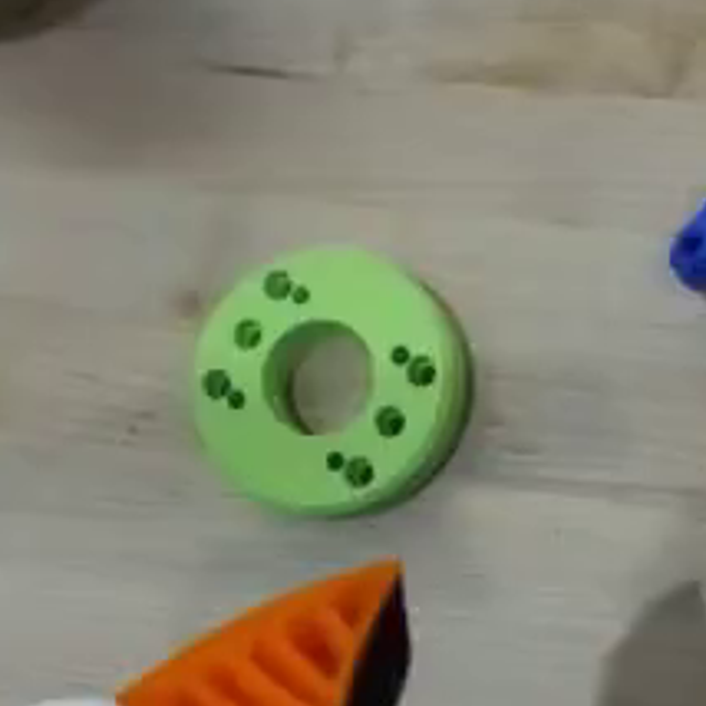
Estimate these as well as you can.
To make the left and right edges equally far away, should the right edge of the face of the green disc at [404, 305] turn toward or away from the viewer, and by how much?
Turn it 19° away from the viewer.
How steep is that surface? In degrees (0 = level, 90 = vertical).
0°.
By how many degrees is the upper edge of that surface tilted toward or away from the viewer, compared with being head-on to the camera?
16° away from the viewer.
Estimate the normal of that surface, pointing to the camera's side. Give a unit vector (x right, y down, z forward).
(-0.36, -0.22, -0.91)
